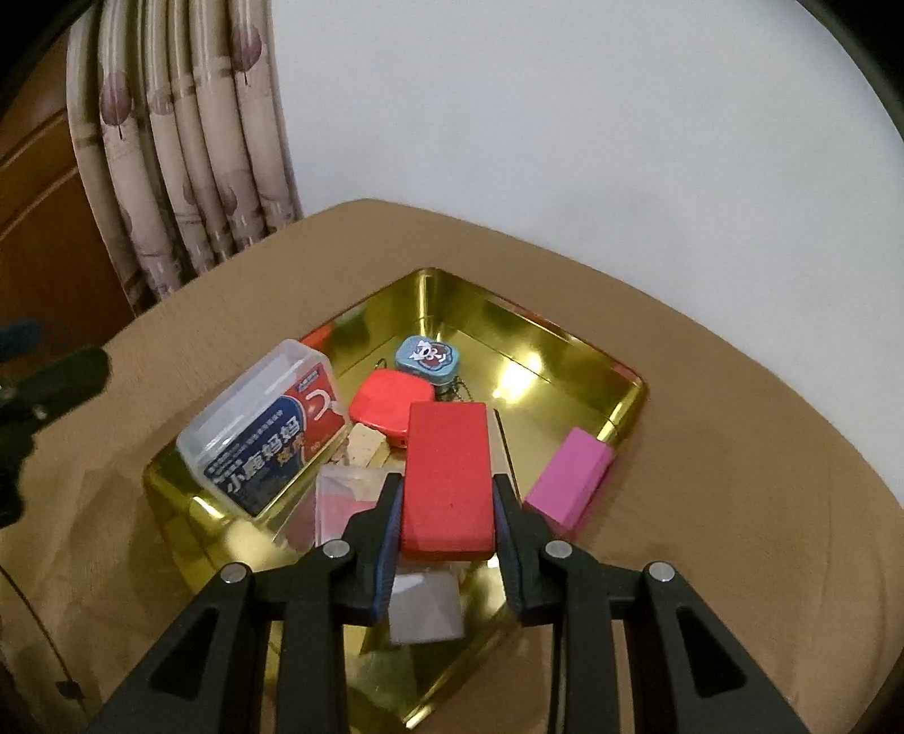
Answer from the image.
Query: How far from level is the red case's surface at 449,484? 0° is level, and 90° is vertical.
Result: 4°
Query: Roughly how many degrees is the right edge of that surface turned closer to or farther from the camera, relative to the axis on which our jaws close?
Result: 1° closer to the camera
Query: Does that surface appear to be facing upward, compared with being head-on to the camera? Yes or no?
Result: yes
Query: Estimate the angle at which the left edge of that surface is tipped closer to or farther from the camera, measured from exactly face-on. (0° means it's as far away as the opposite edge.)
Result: 1° farther from the camera
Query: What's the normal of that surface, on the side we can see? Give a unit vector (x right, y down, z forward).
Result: [-0.01, -0.65, -0.76]
